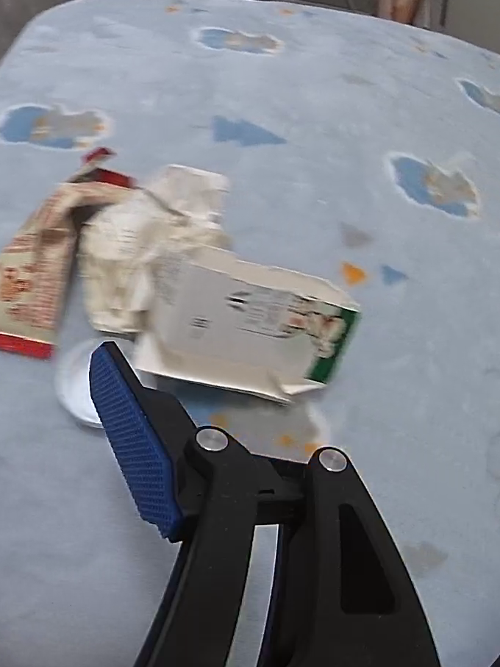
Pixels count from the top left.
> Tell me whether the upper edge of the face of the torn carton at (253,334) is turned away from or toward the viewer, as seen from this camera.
Toward.
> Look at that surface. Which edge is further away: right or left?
Right.
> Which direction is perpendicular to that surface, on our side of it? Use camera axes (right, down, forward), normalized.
x=0.18, y=0.46, z=-0.87
